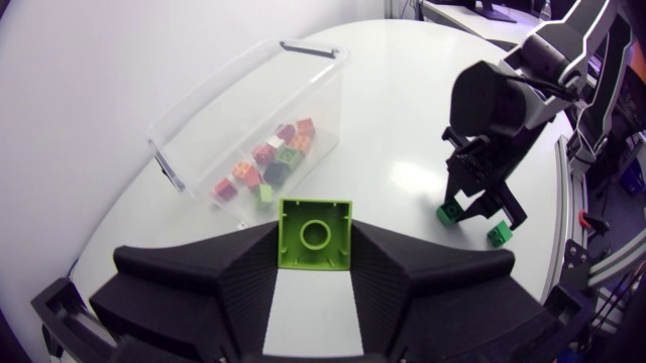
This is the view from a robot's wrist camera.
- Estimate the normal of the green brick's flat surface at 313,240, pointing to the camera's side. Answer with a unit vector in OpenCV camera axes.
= (0.11, -0.27, -0.96)
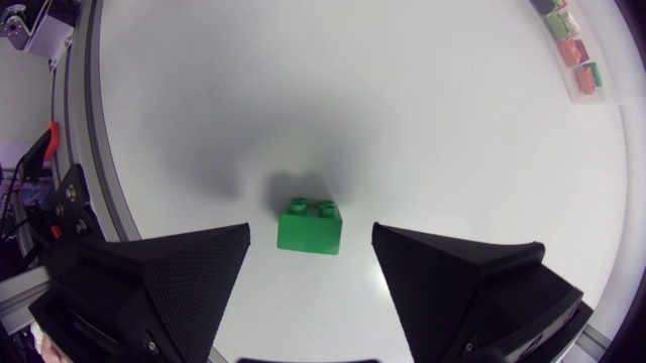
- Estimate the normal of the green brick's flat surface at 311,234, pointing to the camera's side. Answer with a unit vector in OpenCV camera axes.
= (0.01, 0.09, -1.00)
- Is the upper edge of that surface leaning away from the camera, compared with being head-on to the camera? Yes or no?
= no
